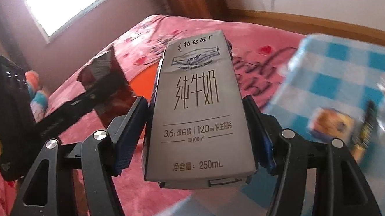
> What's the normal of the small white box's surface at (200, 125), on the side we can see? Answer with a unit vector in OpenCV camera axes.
[-0.23, -0.51, -0.83]
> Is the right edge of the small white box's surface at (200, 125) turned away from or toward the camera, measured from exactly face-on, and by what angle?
13° toward the camera
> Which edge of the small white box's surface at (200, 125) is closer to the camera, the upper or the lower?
the lower edge
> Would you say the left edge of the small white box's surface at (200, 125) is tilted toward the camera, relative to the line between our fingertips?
no
